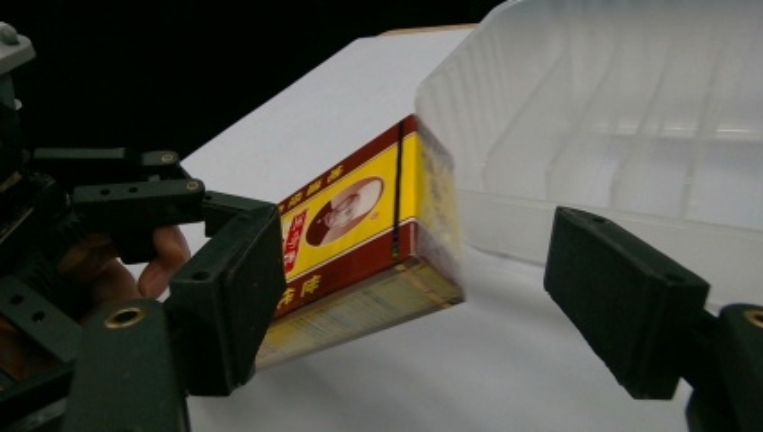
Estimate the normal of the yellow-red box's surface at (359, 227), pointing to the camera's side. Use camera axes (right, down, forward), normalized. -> (-0.65, -0.51, -0.56)
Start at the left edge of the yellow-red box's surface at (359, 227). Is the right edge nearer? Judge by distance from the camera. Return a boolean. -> True
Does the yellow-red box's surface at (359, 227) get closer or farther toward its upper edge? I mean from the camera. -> Farther
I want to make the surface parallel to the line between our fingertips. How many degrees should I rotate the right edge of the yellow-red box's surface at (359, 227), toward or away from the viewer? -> Turn it away from the viewer by 41 degrees
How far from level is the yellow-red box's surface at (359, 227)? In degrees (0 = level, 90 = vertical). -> 23 degrees
